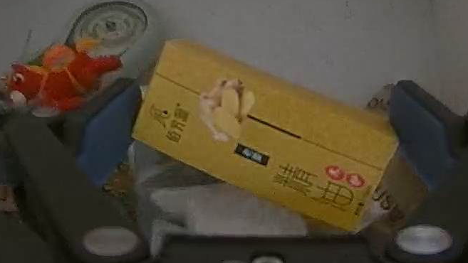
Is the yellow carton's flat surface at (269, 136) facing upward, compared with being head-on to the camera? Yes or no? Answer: No.
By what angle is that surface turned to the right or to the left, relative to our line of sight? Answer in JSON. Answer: {"direction": "left", "degrees": 8}
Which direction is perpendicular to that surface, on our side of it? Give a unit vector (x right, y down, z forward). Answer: x=-0.21, y=0.16, z=-0.97
